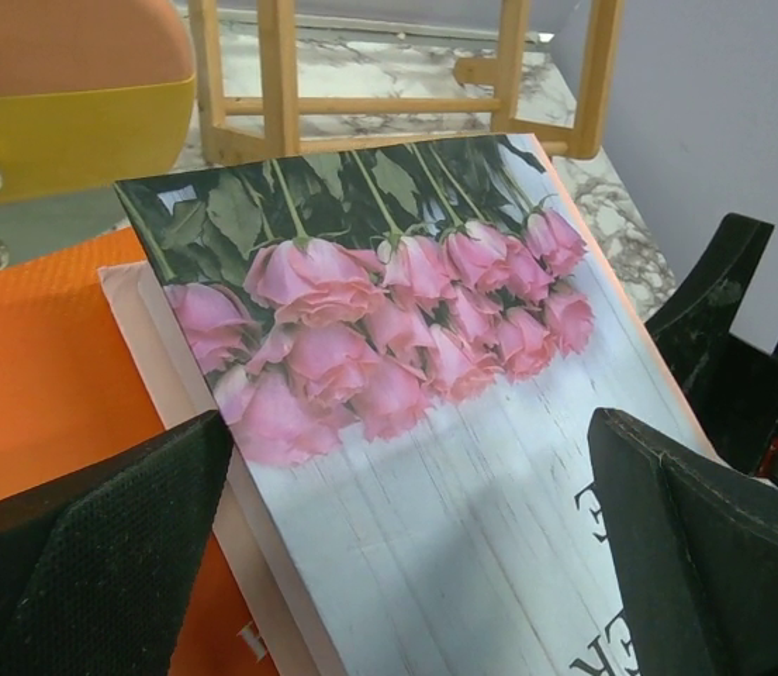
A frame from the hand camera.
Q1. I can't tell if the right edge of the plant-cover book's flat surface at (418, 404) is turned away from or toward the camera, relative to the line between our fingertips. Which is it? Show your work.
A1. Normal (right, down, forward): x=0.46, y=-0.40, z=-0.79
Line between the fingertips: x=1.00, y=0.00, z=-0.07
Result: Away from the camera.

